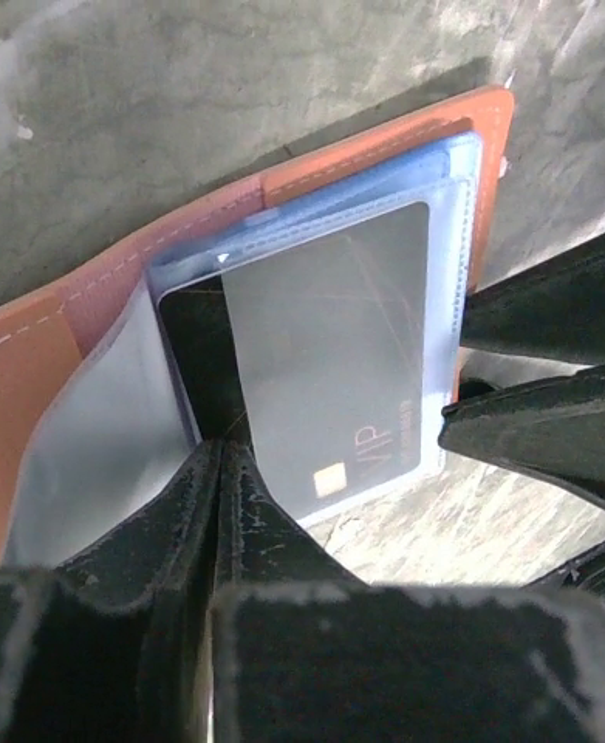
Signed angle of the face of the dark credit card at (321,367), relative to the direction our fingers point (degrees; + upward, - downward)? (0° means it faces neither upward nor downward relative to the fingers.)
15

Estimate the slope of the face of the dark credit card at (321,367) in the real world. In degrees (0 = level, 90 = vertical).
9 deg.

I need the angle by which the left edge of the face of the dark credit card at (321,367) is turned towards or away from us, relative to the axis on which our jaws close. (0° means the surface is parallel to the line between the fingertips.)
Towards us by 25 deg.

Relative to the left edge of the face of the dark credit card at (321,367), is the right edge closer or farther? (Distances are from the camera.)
Farther.

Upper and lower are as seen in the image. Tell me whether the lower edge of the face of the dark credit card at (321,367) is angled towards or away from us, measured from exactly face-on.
Away from us.

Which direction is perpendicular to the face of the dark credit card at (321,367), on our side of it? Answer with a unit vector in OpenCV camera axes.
x=0.47, y=0.54, z=-0.70

